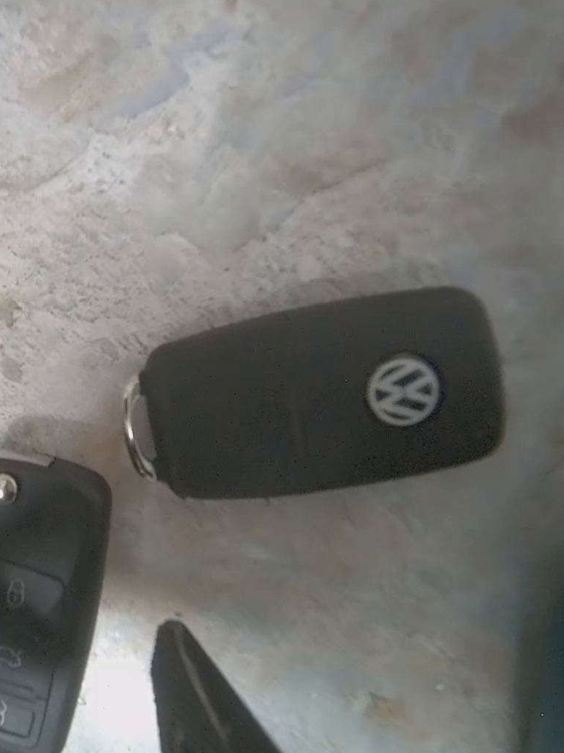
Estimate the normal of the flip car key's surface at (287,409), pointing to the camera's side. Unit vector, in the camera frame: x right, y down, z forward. (0.18, 0.07, -0.98)
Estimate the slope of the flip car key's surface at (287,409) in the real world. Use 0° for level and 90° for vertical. 6°
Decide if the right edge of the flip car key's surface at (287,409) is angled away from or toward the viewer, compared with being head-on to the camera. away from the viewer
